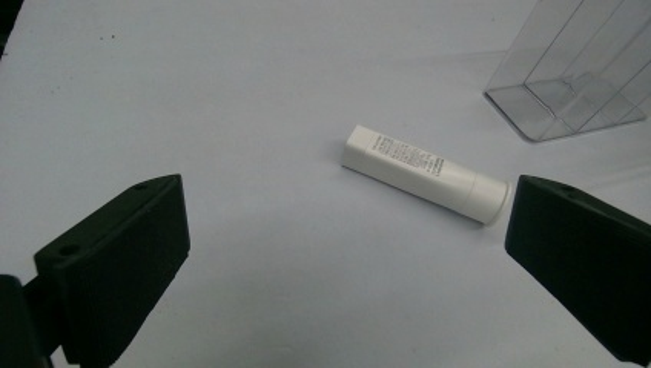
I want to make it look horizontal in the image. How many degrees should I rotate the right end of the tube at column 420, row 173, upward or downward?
turn it 22 degrees up
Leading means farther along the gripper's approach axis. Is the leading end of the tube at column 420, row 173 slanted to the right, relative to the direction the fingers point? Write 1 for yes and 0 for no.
0
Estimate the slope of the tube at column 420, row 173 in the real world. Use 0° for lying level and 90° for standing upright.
5 degrees
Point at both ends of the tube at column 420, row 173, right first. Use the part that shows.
column 504, row 206 and column 345, row 143
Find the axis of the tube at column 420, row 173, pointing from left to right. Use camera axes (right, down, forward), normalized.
[0.88, 0.39, -0.26]
